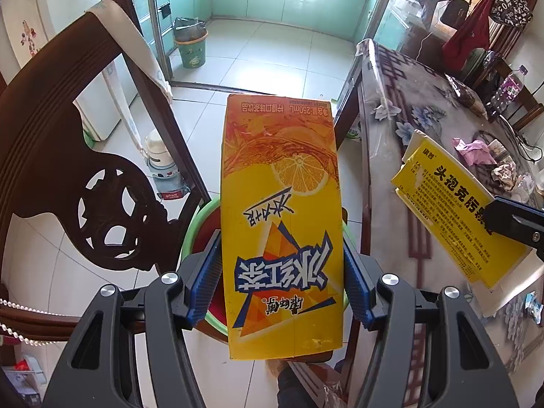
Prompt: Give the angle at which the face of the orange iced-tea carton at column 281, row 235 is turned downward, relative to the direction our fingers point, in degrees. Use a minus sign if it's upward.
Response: -29

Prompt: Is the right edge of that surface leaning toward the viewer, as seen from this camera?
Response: Nope

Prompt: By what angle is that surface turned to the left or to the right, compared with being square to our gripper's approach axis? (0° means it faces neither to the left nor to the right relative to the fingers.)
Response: 10° to the right

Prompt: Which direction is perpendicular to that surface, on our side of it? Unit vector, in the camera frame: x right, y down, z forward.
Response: (0.13, -0.12, -0.98)

